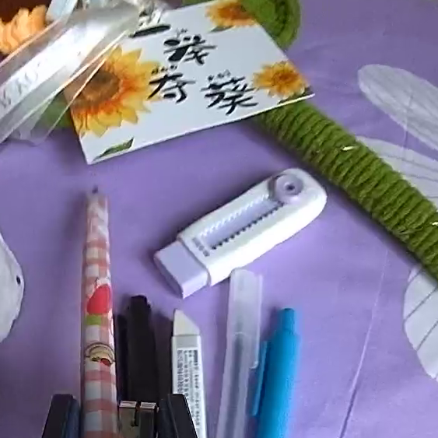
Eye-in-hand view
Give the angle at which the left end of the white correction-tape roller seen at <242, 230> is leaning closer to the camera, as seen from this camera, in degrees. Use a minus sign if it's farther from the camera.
22
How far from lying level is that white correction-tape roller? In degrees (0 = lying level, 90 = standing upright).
3°
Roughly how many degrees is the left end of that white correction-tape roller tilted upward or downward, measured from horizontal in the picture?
down by 32°
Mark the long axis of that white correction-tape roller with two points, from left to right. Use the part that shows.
<166, 278> and <318, 181>
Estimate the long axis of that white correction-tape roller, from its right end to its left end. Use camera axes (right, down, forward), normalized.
x=-0.80, y=0.50, z=-0.33
